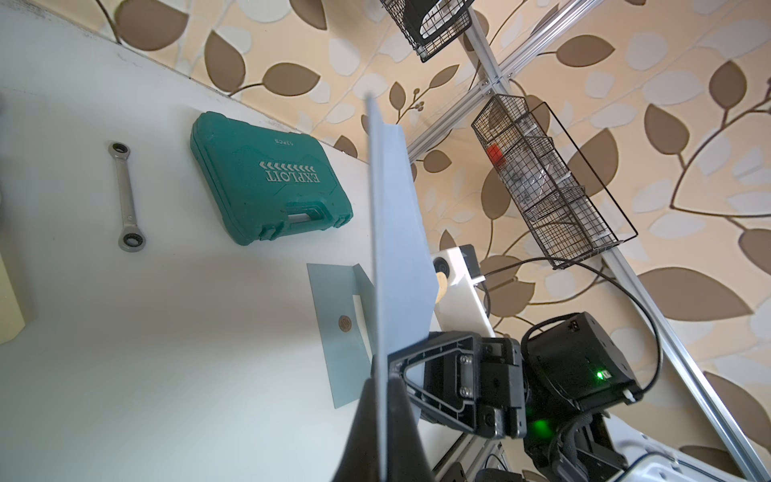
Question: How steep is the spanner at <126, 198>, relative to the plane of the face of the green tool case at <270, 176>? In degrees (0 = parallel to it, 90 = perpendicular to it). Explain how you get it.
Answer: Ends: upper <118, 142>; lower <133, 252>
Axis, lower to upper (right, down, forward): (-0.40, -0.87, 0.29)
Other normal: (0.72, -0.46, -0.52)
Result: 2 degrees

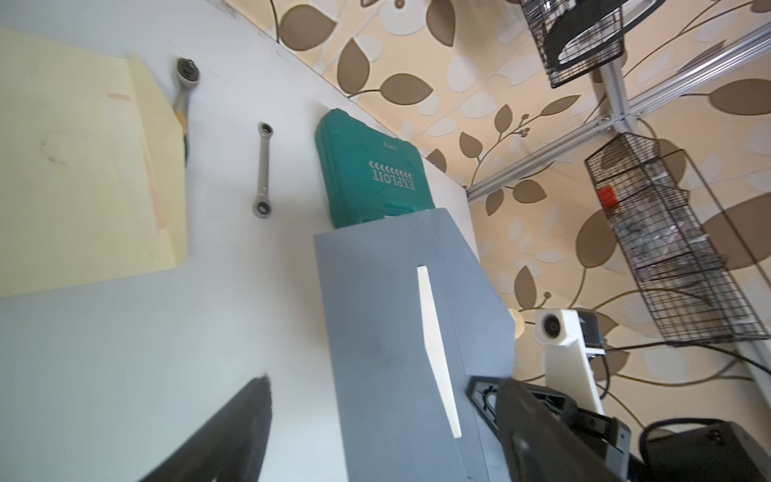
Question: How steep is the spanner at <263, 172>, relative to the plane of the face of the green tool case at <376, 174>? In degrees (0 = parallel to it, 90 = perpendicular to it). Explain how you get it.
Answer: Ends: upper <266, 123>; lower <261, 218>
Axis, lower to upper (right, down, forward): (-0.13, -0.92, 0.37)
Other normal: (0.69, -0.33, -0.64)
Result: 2 degrees

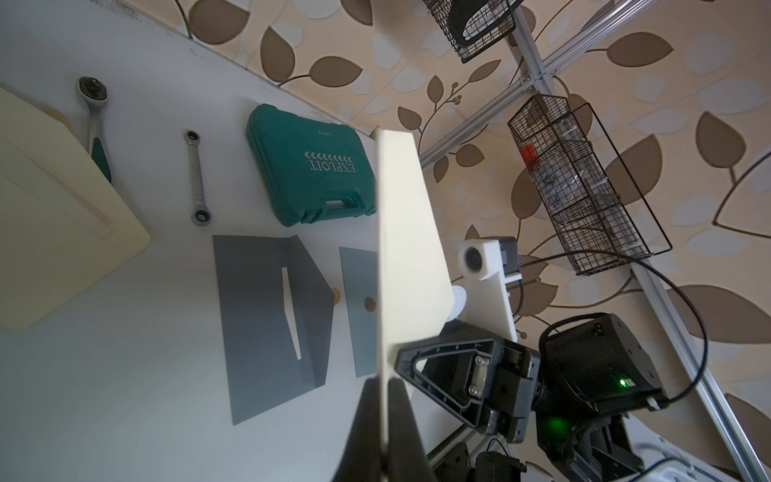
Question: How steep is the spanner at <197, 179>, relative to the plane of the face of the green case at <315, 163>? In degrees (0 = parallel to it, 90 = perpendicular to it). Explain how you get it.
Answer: Ends: upper <191, 130>; lower <202, 226>
Axis, lower to upper (right, down, forward): (-0.30, -0.92, 0.27)
Other normal: (0.71, -0.37, -0.60)
Result: 2 degrees

